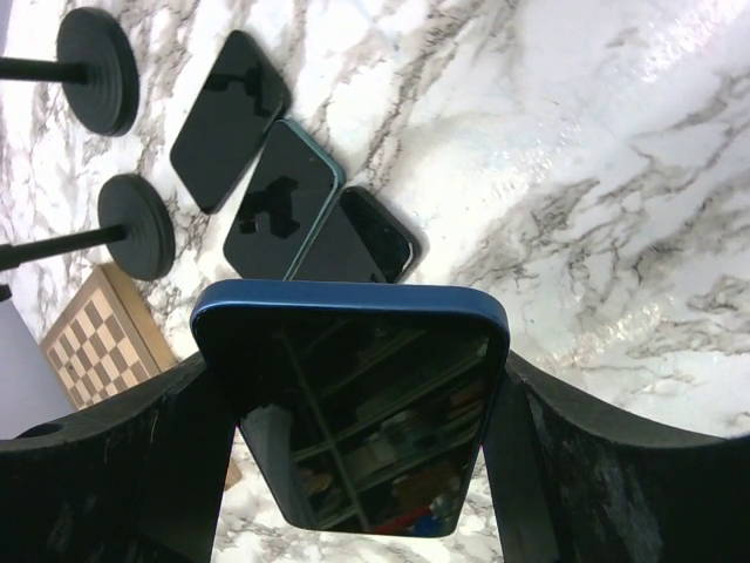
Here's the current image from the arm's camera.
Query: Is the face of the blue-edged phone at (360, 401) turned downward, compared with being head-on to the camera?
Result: yes
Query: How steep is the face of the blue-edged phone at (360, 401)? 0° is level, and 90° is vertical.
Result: 36°
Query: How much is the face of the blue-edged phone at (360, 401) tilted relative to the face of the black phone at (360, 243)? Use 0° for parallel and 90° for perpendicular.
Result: 35°
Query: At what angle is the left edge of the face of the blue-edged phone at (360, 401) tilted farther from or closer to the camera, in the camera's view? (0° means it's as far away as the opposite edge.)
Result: farther by 6°
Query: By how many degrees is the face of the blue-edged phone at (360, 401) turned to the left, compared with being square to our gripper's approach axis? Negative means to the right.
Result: 3
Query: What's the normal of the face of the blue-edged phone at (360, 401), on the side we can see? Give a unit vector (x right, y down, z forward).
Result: (-0.04, 0.65, -0.76)
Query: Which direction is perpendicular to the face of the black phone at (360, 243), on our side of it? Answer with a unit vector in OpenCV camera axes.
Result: (-0.54, 0.32, -0.78)
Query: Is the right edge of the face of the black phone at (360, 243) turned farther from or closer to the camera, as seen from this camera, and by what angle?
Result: closer by 36°
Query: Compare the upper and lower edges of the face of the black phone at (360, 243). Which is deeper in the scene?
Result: lower
